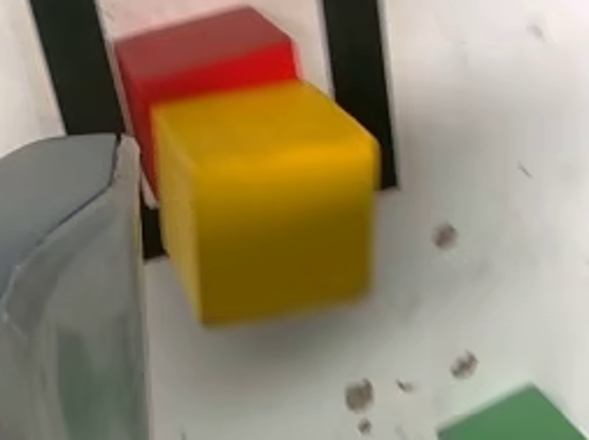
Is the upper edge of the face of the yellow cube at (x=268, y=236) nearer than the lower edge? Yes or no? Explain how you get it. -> Normal (right, down, forward): (0.33, 0.44, -0.84)
Result: Yes.
